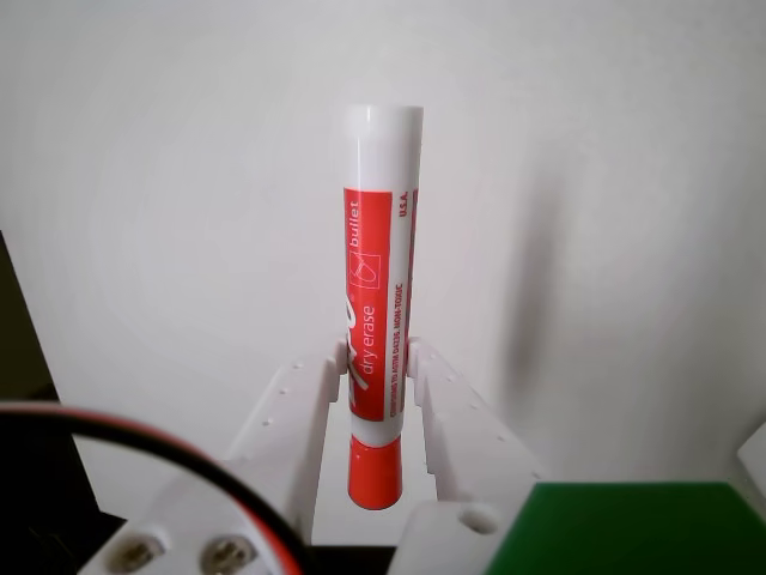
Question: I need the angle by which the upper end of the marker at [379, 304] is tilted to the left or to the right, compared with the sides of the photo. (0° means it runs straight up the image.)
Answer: 1° right

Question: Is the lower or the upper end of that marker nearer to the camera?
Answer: upper

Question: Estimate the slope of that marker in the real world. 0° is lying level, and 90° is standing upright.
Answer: 3°

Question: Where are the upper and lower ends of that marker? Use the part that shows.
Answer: [383, 105] and [374, 508]

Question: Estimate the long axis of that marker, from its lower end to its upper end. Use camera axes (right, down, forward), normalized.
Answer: (0.02, -0.92, -0.40)

